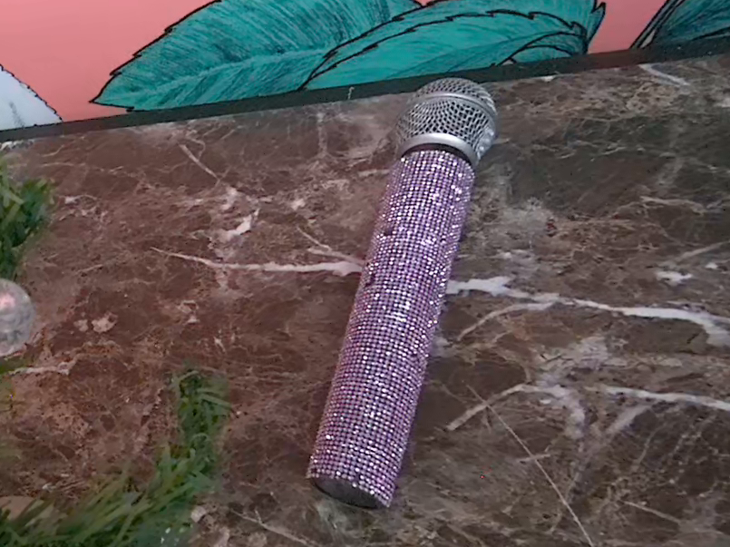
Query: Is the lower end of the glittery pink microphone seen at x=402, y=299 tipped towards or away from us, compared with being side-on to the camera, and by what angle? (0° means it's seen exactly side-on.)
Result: 33 degrees towards us
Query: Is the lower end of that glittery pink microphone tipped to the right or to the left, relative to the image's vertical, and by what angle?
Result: 15 degrees to the left
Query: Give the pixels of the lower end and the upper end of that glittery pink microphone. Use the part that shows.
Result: x=348, y=503 and x=459, y=79
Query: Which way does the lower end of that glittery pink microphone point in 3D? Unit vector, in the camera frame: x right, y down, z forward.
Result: (-0.22, 0.82, -0.52)
